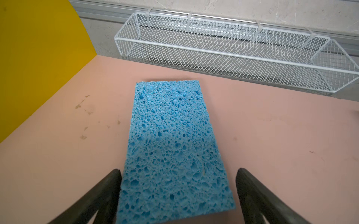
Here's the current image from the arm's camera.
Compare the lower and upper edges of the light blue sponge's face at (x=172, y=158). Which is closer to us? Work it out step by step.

Normal (right, down, forward): (0.07, -0.61, -0.79)
Result: Lower.

